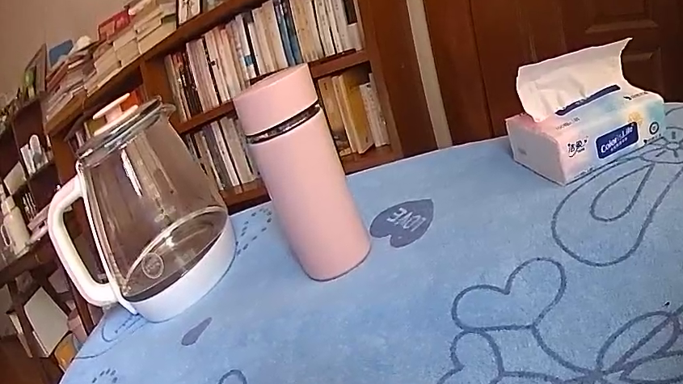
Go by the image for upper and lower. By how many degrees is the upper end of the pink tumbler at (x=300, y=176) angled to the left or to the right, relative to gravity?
1 deg right
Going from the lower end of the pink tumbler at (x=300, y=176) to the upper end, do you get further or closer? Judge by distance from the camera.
closer
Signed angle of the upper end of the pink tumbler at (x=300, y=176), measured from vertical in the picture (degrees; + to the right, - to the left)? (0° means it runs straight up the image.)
-20
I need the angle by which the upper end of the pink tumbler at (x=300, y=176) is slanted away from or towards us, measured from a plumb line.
1 deg towards
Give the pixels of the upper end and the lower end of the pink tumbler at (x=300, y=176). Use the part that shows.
(x=268, y=76) and (x=340, y=274)
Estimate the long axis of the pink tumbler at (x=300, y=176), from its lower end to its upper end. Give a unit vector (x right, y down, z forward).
[-0.34, -0.87, -0.35]
